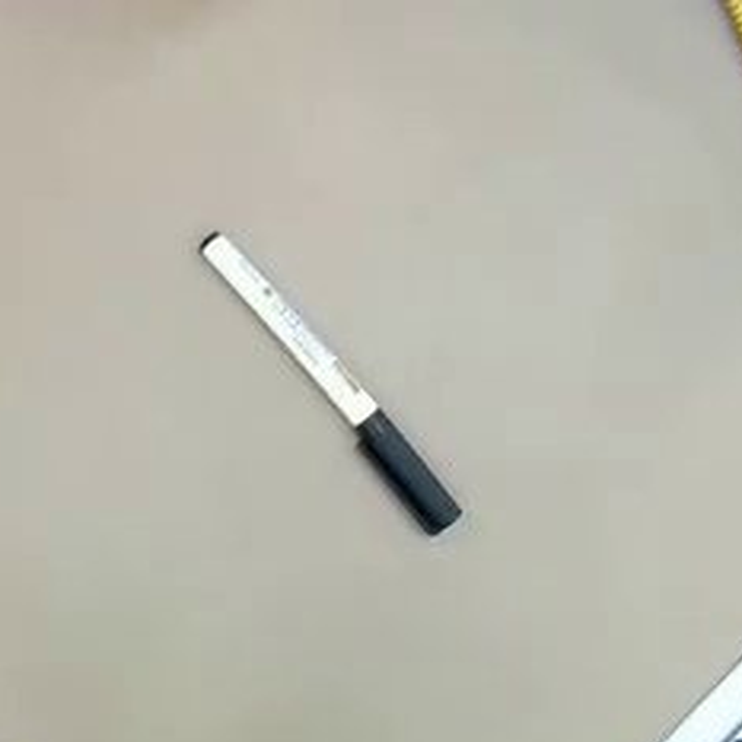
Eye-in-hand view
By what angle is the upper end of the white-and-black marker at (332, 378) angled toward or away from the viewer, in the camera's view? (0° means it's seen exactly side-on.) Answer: Away by 3 degrees.
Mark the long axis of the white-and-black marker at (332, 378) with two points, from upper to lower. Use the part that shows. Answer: (207, 237) and (449, 525)
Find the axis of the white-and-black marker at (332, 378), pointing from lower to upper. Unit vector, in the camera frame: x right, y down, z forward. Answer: (-0.64, -0.77, 0.04)
